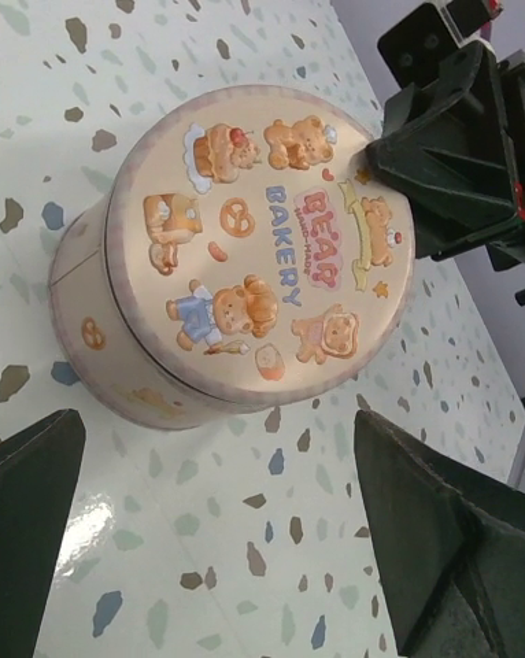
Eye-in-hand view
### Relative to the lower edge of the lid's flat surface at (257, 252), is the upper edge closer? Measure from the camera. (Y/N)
N

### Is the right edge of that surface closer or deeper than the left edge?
Deeper.

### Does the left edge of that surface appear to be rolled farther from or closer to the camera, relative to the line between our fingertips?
Closer.

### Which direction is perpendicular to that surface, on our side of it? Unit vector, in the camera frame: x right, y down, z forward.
[0.32, -0.07, -0.95]

